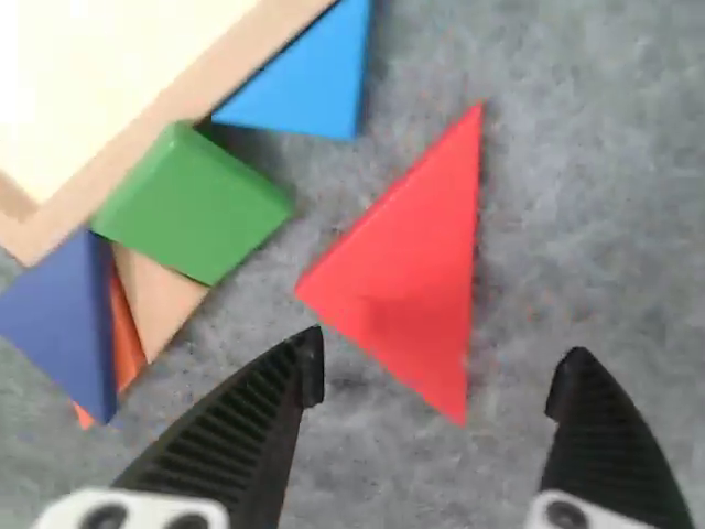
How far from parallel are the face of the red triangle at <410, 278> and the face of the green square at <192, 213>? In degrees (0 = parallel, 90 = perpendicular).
17 deg
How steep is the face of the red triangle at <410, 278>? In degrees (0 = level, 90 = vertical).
0 deg
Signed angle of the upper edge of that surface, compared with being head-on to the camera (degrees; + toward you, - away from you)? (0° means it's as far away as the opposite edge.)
30
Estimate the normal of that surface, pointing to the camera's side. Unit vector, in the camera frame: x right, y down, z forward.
(-0.02, 0.47, -0.88)
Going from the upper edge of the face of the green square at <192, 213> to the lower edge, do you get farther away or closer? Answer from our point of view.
Farther away
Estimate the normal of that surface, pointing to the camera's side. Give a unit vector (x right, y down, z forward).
(0.18, 0.65, -0.74)
